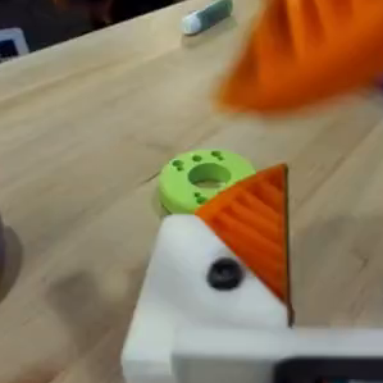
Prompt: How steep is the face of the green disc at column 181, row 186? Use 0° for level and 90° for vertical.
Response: 1 deg

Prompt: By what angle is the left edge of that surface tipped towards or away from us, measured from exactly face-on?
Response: Away from us by 5 deg

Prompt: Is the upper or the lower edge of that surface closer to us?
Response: The lower edge

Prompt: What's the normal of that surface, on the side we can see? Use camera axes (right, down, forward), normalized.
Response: (-0.05, -0.77, -0.64)

